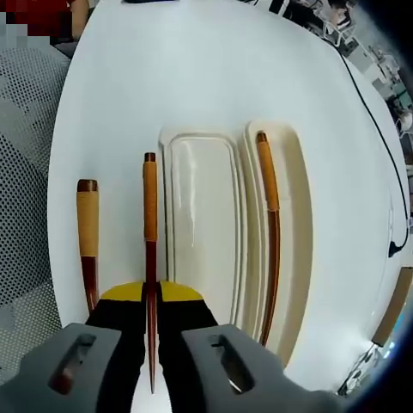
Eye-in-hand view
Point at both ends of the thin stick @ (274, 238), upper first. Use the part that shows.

(259, 132) and (261, 345)

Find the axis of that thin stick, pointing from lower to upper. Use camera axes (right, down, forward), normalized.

[-0.10, -0.99, 0.04]

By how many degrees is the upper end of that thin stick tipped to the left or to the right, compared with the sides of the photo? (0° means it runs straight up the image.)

1° left

